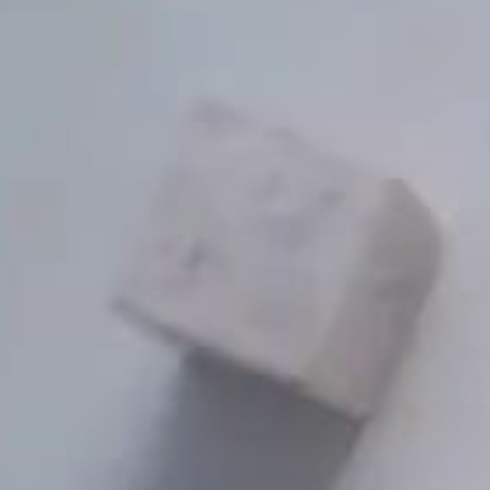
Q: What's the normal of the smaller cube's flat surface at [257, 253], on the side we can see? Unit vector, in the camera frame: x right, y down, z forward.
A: [-0.30, -0.28, -0.91]
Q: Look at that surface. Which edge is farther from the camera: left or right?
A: left
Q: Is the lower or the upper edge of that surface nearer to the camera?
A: lower
